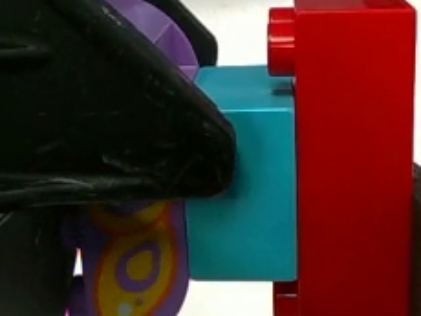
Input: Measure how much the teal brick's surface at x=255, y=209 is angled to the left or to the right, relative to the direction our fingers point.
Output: 0 deg
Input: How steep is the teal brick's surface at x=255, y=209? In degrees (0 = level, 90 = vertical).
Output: 35 deg
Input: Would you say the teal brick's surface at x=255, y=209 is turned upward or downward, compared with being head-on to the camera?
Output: Down
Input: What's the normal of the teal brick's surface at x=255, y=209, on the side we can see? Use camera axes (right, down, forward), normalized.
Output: [-0.04, 0.32, -0.95]
